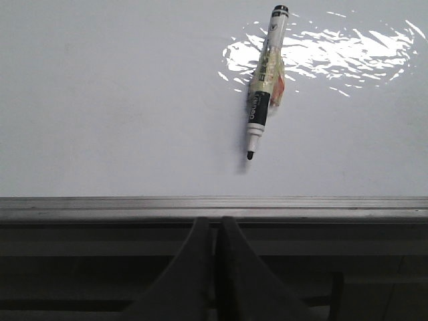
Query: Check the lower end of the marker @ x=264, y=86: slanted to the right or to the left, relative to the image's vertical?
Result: To the left.
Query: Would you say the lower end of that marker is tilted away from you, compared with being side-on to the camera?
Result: No.
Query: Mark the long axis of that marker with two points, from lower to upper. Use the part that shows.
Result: x=249, y=159 and x=282, y=5
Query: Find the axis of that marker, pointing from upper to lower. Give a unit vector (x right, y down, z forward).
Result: (-0.22, 0.97, -0.14)
